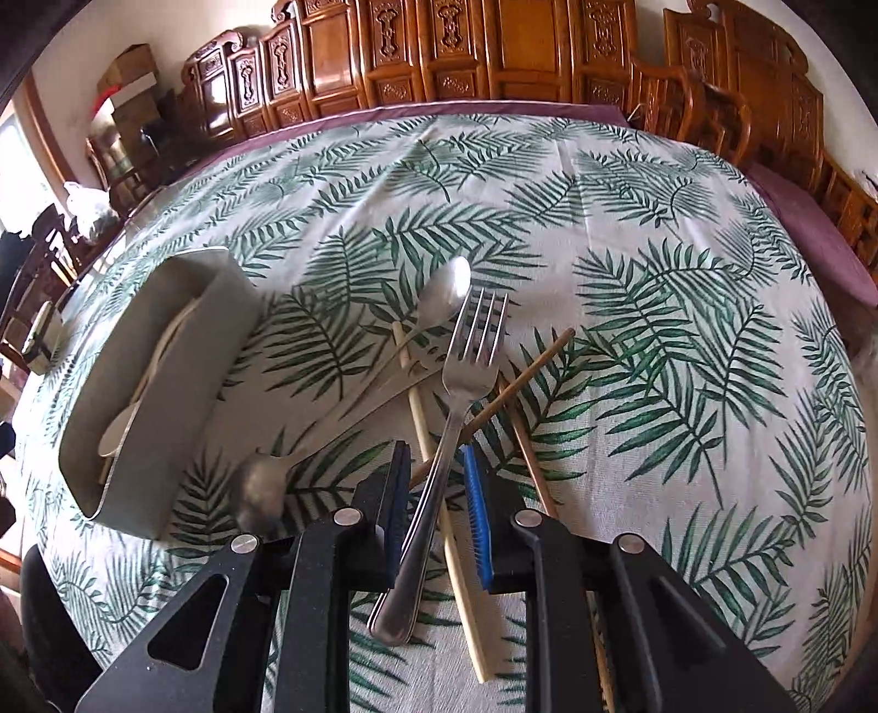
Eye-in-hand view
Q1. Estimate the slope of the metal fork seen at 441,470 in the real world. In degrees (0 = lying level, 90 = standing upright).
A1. 2 deg

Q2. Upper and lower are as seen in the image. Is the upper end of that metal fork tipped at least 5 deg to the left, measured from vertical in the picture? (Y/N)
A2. N

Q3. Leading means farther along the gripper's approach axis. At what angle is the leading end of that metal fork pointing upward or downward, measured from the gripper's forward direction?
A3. 44 deg up

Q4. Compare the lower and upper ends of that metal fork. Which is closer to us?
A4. lower

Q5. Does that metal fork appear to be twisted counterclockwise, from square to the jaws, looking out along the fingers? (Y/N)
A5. N

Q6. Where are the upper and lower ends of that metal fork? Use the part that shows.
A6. 490,290 and 386,644

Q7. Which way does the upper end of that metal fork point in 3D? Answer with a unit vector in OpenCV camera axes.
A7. [0.27, -0.81, 0.53]

